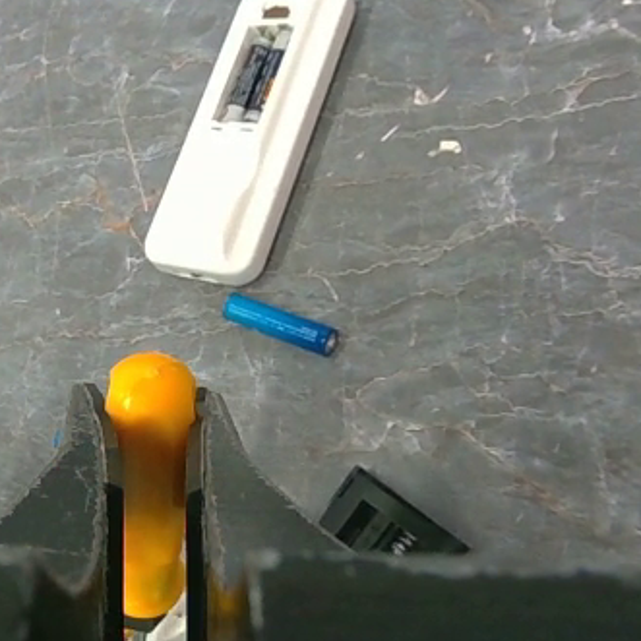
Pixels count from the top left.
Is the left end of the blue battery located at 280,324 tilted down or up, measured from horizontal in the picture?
up

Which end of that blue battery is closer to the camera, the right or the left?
right

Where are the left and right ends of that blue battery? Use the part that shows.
224,304 and 337,344

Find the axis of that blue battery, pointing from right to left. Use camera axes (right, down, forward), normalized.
(-0.87, -0.30, 0.40)

